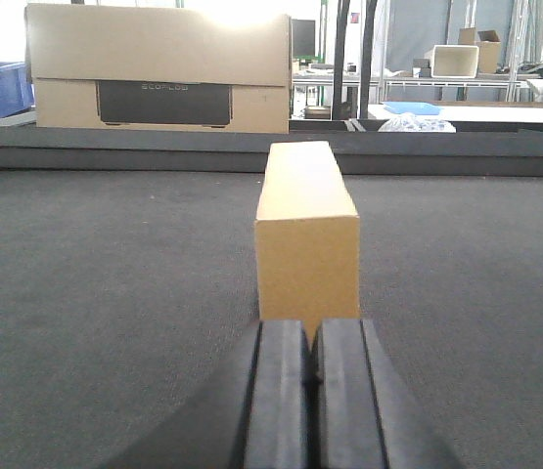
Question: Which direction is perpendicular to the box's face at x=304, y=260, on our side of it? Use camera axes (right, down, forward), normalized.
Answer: (0.03, 0.75, -0.66)

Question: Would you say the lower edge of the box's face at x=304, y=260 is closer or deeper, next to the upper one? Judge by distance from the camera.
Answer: deeper

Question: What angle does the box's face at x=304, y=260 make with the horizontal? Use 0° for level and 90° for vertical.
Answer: 62°

